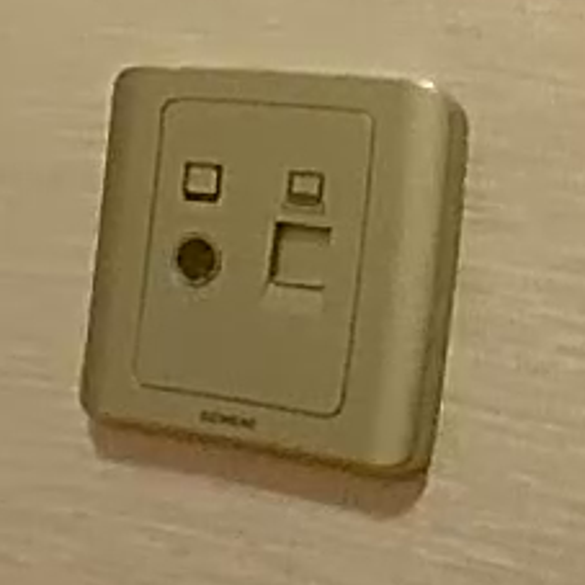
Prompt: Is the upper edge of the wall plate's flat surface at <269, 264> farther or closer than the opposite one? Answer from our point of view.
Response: Farther.

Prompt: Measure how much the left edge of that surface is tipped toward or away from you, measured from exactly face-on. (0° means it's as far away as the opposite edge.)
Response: Away by 32°.

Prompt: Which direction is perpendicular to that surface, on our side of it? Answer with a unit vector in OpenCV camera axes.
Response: [-0.50, -0.26, -0.82]

